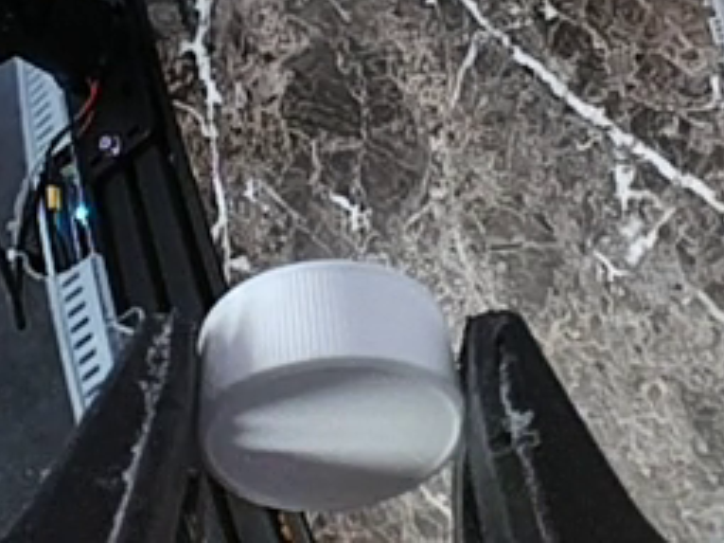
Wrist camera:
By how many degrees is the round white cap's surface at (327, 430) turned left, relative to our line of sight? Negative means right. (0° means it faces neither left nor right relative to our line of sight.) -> -4
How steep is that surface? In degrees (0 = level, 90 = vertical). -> 64°
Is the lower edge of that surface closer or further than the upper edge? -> further
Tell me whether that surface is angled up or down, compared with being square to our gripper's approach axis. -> up
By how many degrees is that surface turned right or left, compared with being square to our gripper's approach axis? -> right by 3°
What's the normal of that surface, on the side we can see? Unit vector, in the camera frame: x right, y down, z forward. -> [0.08, 0.63, -0.77]
